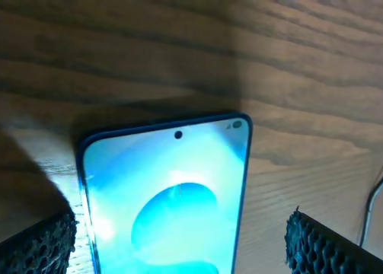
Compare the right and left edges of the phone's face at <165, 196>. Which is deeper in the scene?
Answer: The right edge
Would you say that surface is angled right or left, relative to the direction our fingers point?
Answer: Right
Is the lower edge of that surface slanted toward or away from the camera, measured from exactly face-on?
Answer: Away from the camera
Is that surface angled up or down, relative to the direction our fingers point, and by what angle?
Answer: Up by 4 degrees
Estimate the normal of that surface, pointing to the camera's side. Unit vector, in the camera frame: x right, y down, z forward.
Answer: [0.47, 0.35, -0.81]
